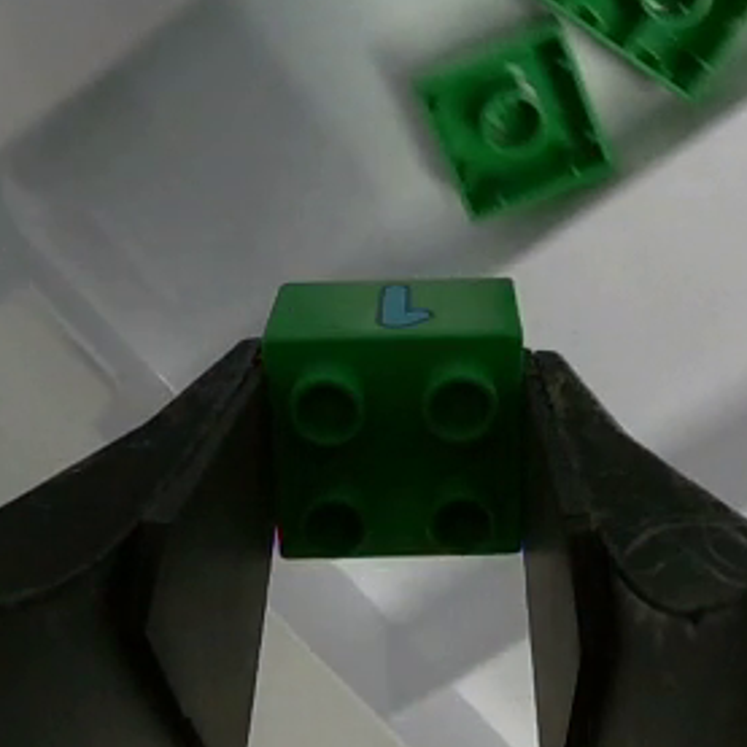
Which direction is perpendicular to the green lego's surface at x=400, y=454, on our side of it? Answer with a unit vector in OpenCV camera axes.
[-0.06, 0.42, -0.91]
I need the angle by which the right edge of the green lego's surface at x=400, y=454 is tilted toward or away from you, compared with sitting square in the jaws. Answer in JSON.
{"direction": "away", "degrees": 1}
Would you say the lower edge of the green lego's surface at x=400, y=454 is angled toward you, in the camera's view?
no
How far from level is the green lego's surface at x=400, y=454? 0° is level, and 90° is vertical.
4 degrees
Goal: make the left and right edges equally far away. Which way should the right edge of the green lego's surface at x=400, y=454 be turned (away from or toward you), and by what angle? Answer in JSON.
{"turn": "away", "degrees": 2}
